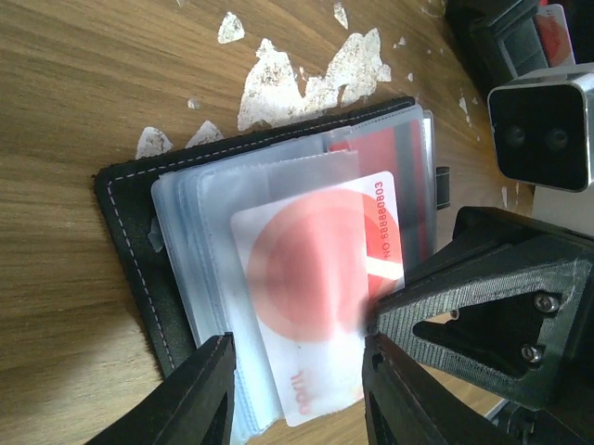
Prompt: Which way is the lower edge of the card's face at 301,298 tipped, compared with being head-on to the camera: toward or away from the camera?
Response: Away.

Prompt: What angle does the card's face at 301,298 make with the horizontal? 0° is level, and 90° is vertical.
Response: 32°.

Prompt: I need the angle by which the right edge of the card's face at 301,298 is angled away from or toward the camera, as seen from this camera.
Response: Away by 15°.

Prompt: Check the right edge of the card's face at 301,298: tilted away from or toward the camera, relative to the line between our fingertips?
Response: Away.

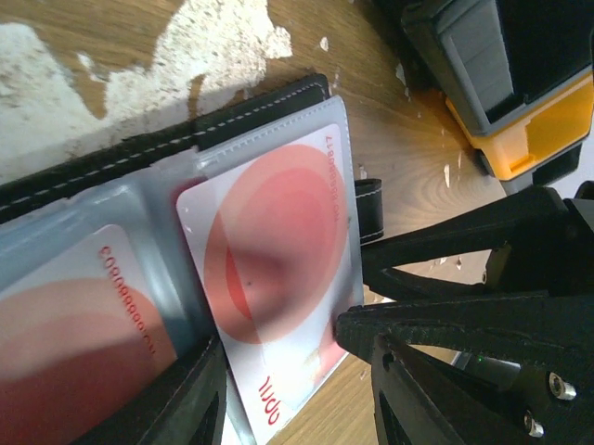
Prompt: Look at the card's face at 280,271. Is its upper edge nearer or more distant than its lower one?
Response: Nearer.

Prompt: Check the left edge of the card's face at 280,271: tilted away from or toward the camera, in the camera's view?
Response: Toward.

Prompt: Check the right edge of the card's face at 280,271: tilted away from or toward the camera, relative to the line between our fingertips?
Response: Away.

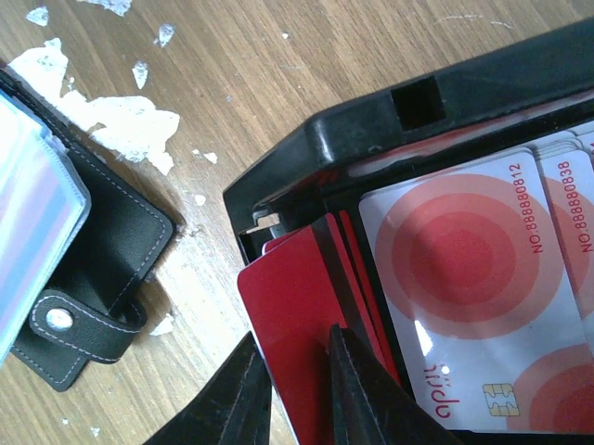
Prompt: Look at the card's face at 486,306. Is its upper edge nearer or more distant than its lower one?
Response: Nearer.

